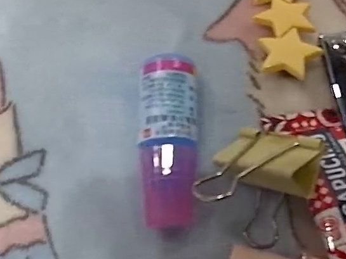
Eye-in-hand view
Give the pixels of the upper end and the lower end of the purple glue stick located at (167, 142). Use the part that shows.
(171, 54) and (167, 231)
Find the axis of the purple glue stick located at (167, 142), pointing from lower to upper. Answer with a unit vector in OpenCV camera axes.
[0.01, -0.97, 0.23]
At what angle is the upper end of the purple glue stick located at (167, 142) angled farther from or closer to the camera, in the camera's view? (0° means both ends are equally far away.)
Farther by 12 degrees
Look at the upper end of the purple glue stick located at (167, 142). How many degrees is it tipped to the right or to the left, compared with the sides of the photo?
Right by 1 degree
